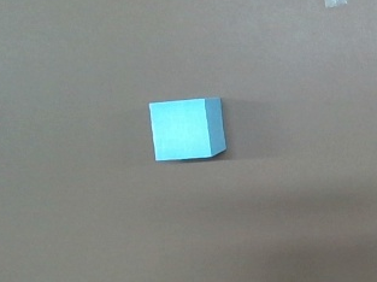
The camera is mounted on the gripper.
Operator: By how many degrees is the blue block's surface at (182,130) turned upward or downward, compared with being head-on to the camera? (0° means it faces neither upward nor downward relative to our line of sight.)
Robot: 5 degrees downward
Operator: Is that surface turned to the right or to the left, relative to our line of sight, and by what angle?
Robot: 19 degrees to the left
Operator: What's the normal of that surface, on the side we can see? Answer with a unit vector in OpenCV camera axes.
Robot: [-0.31, 0.11, -0.94]
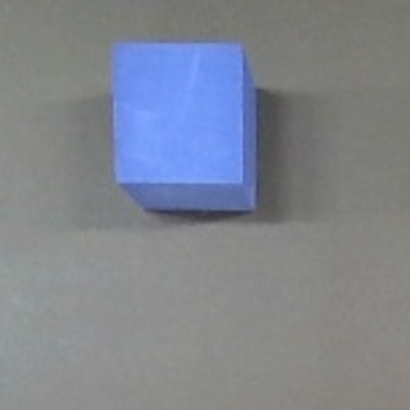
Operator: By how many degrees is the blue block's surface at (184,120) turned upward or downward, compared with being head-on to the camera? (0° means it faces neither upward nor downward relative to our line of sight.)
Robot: 11 degrees upward
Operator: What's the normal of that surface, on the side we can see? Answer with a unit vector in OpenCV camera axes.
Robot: [-0.11, -0.12, -0.99]
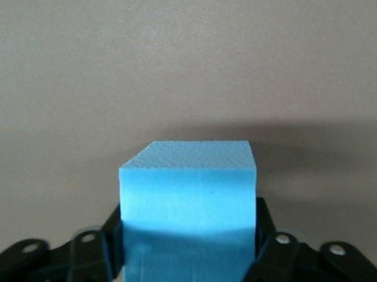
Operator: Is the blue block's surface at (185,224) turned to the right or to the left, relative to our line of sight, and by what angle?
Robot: 8 degrees to the left
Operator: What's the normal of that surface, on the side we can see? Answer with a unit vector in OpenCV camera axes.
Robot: [-0.12, 0.15, -0.98]
